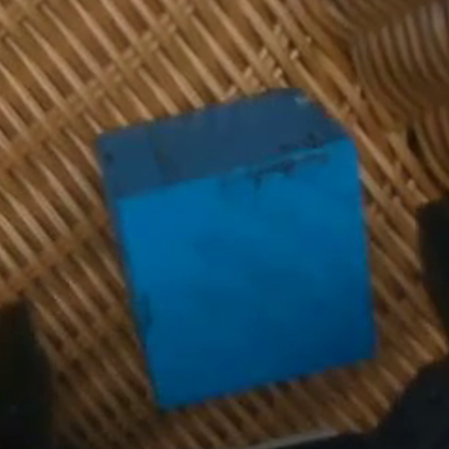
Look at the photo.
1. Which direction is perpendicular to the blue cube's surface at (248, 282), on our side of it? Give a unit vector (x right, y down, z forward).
[0.15, 0.36, -0.92]
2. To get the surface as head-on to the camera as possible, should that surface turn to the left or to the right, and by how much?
Turn it 10 degrees left.
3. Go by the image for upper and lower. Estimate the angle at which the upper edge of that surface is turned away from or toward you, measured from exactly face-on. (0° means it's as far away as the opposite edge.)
24 degrees toward.
